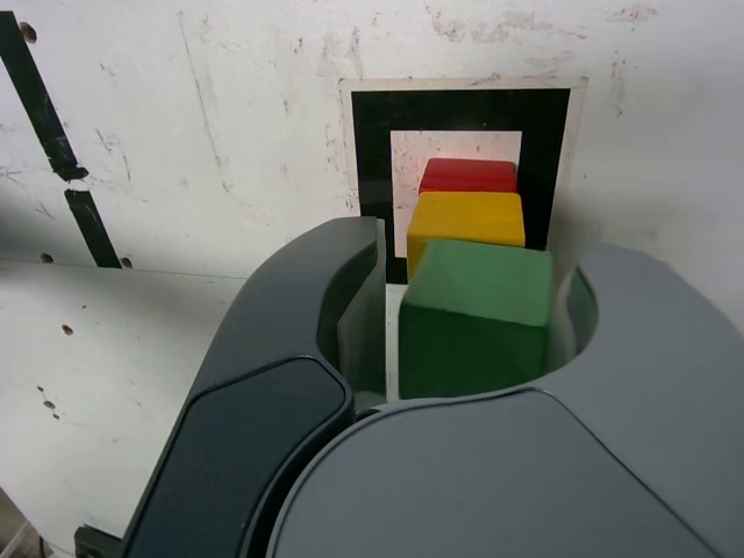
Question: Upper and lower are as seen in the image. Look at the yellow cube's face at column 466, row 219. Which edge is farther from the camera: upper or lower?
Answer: upper

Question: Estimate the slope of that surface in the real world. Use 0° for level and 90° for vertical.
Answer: 86 degrees

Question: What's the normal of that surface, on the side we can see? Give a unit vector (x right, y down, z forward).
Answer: x=-0.07, y=-0.81, z=-0.58

